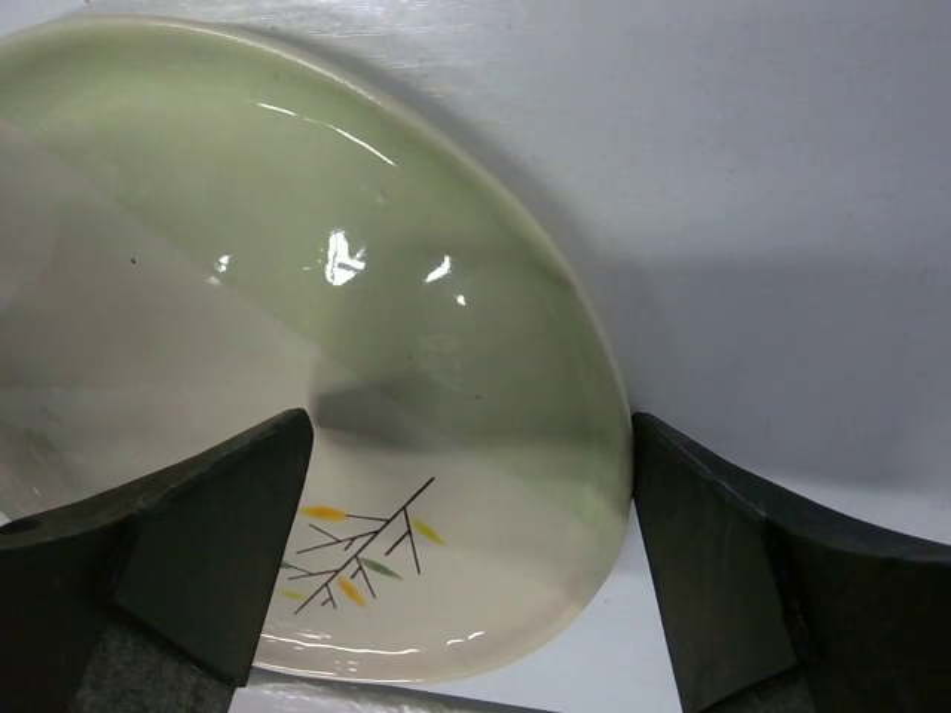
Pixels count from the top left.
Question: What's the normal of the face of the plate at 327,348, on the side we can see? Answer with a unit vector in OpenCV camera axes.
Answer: [-0.16, 0.48, -0.86]

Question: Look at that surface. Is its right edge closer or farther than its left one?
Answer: closer

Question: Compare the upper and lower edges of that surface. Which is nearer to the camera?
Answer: upper

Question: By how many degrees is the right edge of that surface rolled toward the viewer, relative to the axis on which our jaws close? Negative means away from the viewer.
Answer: 7

